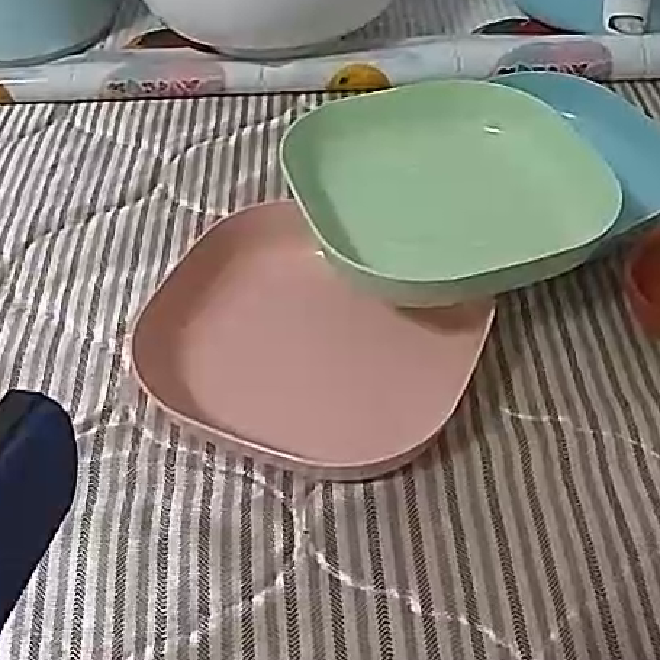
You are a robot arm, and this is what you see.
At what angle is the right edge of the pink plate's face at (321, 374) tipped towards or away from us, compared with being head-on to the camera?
8° towards

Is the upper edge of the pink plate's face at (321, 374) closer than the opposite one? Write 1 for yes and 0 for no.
0

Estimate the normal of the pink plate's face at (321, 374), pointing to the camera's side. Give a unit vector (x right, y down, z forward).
x=-0.09, y=-0.66, z=-0.75

